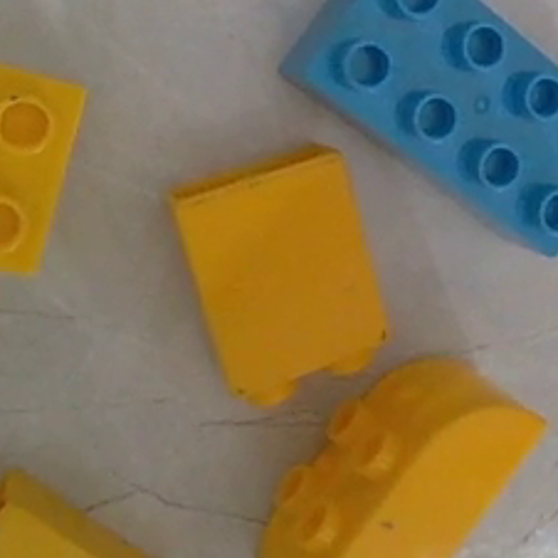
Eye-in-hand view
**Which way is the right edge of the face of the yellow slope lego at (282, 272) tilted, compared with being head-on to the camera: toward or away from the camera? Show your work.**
Normal (right, down, forward): (0.22, 0.23, -0.95)
Result: away

